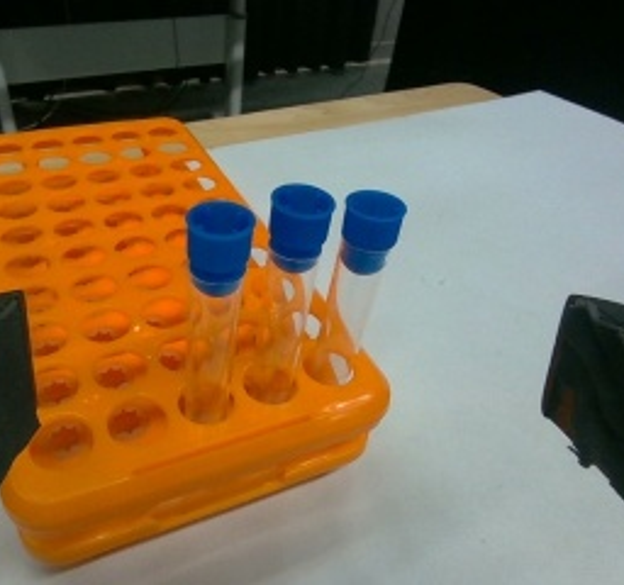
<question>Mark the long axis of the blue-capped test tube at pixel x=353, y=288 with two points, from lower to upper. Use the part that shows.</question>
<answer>x=326, y=383 and x=381, y=191</answer>
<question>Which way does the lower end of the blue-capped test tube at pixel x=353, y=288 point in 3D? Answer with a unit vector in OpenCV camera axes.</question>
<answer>[-0.15, 0.72, 0.68]</answer>
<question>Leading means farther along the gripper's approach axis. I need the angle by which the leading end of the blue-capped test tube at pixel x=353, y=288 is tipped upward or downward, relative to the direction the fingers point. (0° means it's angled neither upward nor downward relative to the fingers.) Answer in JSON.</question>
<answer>{"direction": "down", "degrees": 63}</answer>
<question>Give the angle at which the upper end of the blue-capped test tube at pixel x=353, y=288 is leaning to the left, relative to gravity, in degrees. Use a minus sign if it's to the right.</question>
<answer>-1</answer>
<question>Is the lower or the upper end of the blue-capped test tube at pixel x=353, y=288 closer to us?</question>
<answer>the upper end</answer>
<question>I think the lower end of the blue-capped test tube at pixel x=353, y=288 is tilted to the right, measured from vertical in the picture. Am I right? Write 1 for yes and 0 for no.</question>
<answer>0</answer>
